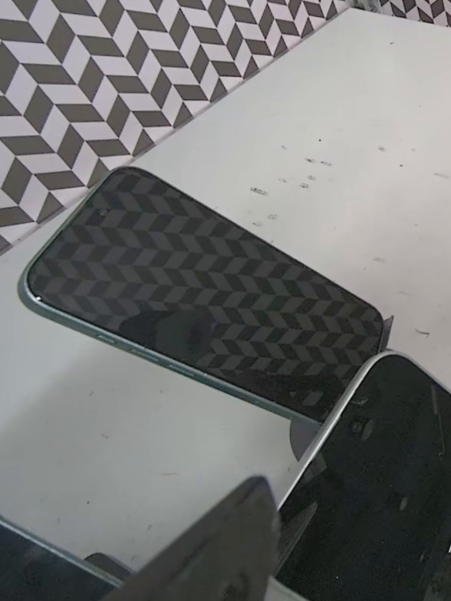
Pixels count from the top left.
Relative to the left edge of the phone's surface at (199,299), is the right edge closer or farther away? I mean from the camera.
Farther away.
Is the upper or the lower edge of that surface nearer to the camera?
The lower edge.
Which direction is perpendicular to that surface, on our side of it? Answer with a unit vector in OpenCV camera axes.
x=0.41, y=-0.30, z=-0.86
